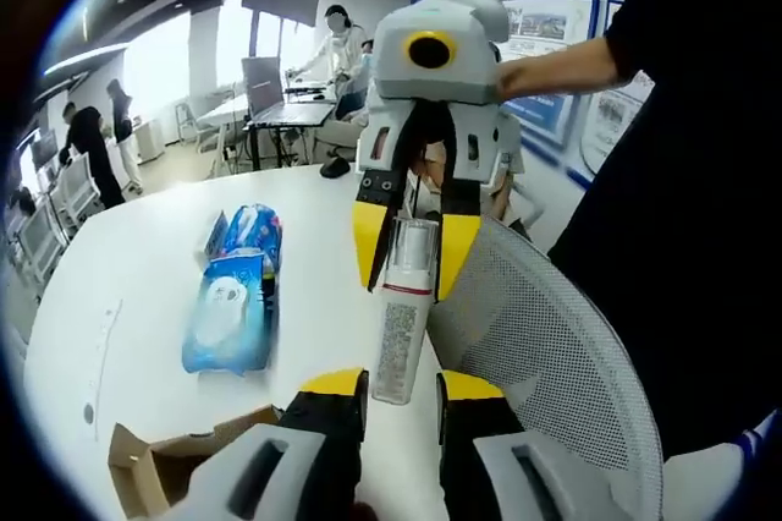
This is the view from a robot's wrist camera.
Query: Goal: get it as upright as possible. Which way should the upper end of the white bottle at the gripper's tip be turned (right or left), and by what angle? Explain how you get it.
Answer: Ends: upper (417, 219); lower (390, 403)
Axis, lower to upper (right, down, forward): (0.13, -0.98, -0.12)
Up: (0.09, -0.72, -0.69)
Result: Turn it 5° right.
